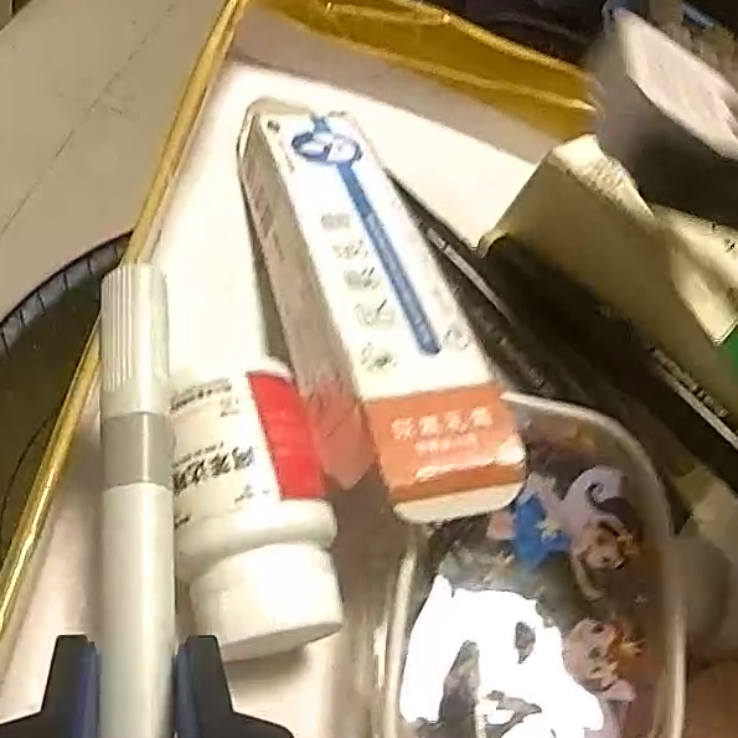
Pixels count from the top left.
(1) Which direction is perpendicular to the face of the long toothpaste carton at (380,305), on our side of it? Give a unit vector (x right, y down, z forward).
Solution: [0.13, -0.66, -0.74]
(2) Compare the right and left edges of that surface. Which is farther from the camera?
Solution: the right edge
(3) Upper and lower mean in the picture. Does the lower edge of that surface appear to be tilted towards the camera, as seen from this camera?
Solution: yes
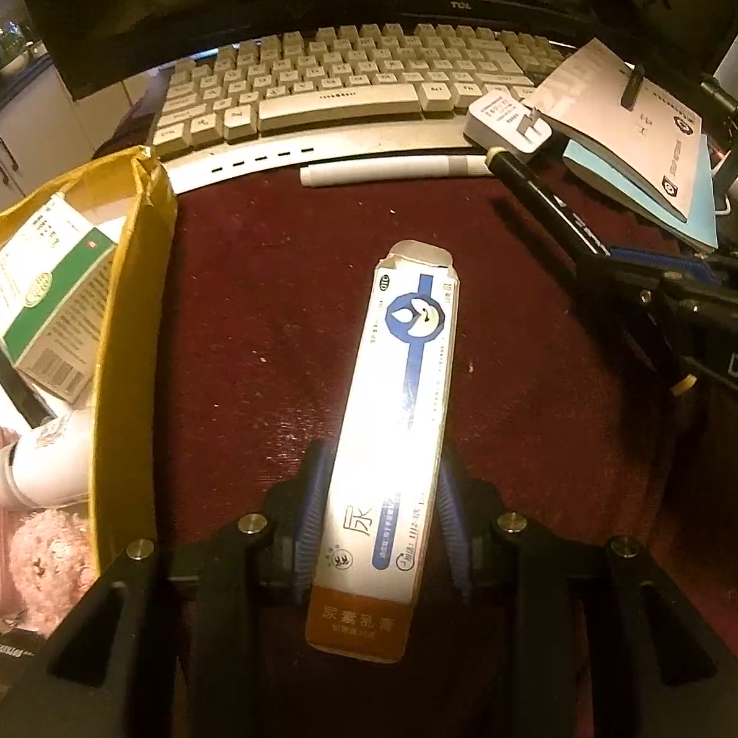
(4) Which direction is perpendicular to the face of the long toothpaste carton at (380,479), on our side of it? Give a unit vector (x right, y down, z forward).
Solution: [-0.06, -0.39, -0.92]
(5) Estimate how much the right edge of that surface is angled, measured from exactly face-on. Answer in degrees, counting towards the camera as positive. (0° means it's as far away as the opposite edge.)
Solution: 2
